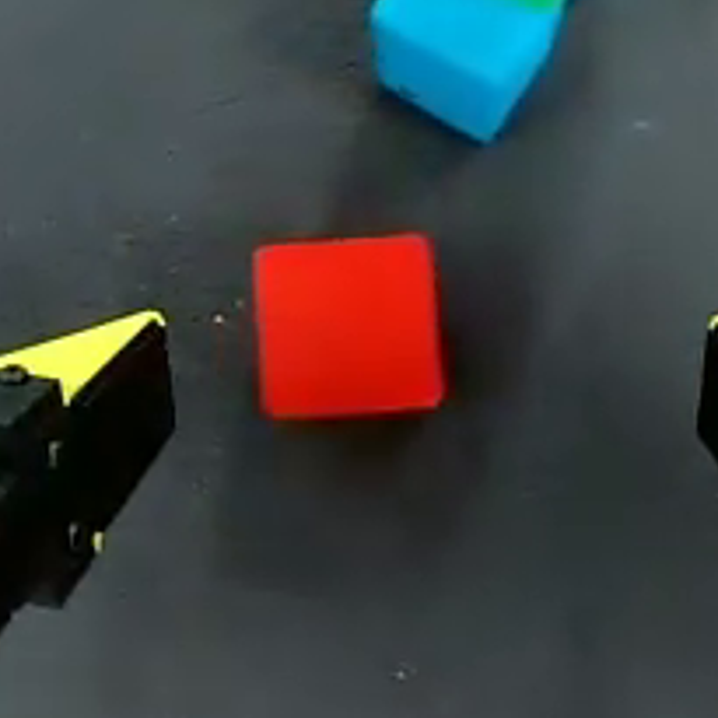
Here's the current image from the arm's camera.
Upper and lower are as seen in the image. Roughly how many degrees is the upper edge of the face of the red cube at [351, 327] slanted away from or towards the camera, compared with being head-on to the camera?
Away by 8 degrees
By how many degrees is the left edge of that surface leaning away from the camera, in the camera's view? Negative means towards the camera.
5
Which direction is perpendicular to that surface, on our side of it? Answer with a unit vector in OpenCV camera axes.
[-0.08, -0.10, -0.99]
